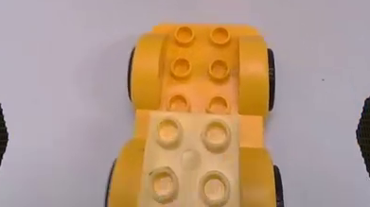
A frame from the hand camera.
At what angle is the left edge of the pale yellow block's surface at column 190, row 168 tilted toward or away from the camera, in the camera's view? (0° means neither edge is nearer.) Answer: away from the camera by 4 degrees
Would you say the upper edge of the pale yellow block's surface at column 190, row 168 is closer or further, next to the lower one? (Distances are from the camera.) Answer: further
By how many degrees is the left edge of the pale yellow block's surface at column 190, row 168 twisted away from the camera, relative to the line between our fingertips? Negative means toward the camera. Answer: 5
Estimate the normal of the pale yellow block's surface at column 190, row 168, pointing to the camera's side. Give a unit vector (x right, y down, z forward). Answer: (-0.08, -0.33, -0.94)
